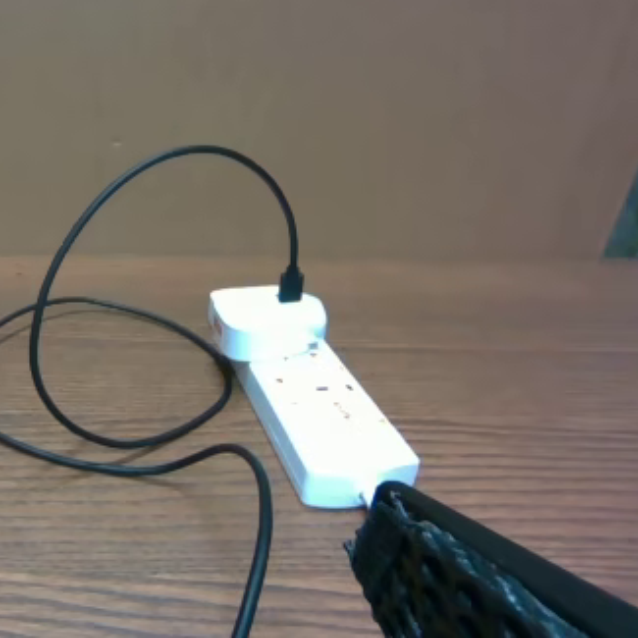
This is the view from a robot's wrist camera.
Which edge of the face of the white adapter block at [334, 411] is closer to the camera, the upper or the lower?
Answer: Lower.
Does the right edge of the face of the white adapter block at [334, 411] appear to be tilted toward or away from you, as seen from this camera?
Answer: Away.
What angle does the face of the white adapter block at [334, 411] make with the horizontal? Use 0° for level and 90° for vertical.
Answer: 3 degrees.
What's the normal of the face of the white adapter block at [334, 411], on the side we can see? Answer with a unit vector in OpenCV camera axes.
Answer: [0.13, -0.85, -0.51]
